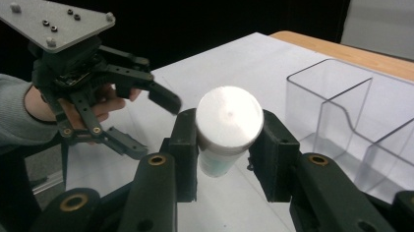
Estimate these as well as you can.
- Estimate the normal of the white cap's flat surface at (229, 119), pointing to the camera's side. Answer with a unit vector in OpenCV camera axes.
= x=-0.02, y=-0.32, z=-0.95
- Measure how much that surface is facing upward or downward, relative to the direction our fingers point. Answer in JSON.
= {"direction": "up", "degrees": 37}
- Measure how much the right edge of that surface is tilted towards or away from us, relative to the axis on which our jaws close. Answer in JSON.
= {"direction": "towards", "degrees": 2}
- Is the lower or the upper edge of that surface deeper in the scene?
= upper
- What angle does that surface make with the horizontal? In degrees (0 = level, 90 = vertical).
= 34°
